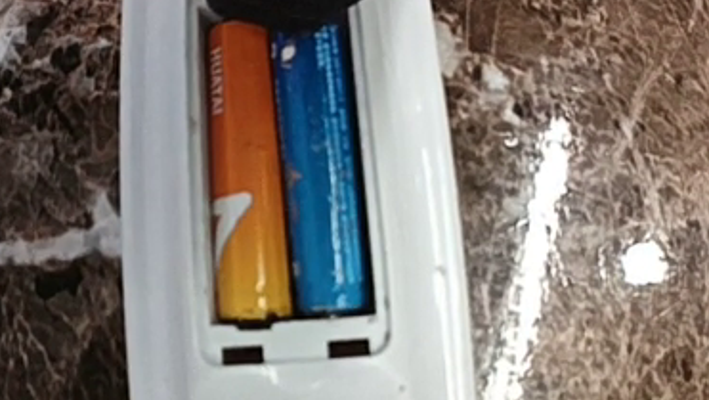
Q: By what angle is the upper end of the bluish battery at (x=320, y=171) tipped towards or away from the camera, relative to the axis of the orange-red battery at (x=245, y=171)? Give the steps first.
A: Ends: upper (x=304, y=28); lower (x=336, y=315)
Axis, lower to upper (right, down, forward): x=-0.11, y=-0.98, z=0.17
Other ends: upper (x=233, y=21); lower (x=258, y=320)
Other axis, lower to upper: x=-0.12, y=-0.98, z=0.19
Result: 1° towards the camera.
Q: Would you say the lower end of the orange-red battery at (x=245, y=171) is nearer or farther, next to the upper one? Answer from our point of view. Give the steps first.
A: Ends: lower (x=258, y=320); upper (x=233, y=21)
Axis, upper to lower (right, down, forward): x=0.12, y=0.98, z=-0.19
Result: Nearer.
